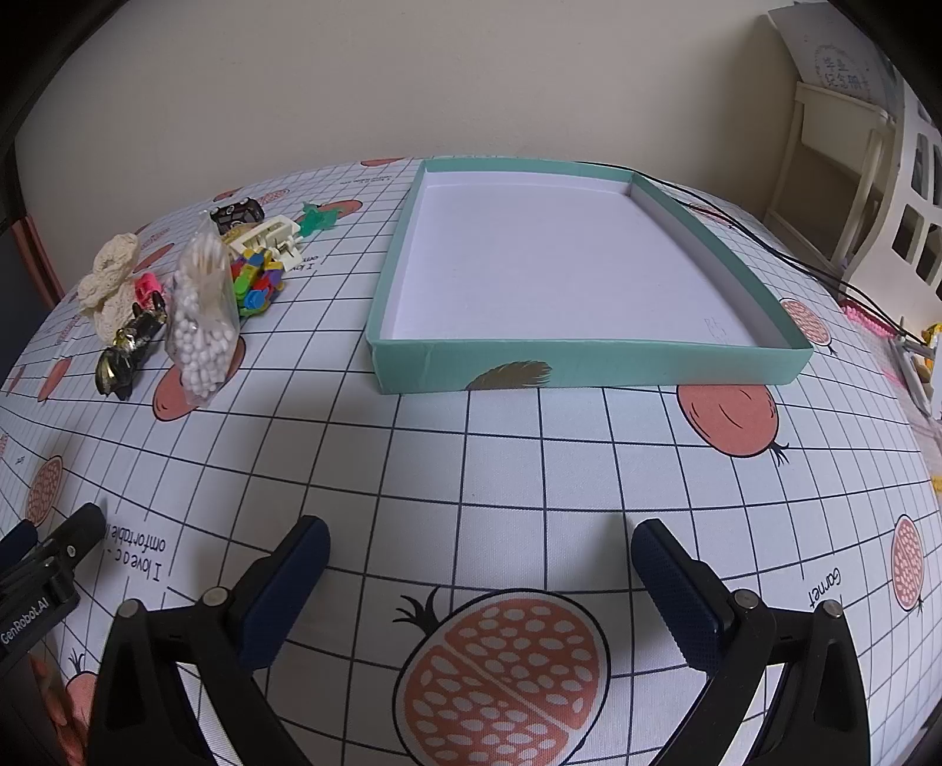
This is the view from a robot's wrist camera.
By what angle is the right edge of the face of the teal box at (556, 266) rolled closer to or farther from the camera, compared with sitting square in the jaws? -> 0 deg
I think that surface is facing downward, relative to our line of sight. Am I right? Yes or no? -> no
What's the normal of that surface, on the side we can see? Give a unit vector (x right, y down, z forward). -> x=-0.02, y=-0.66, z=-0.75
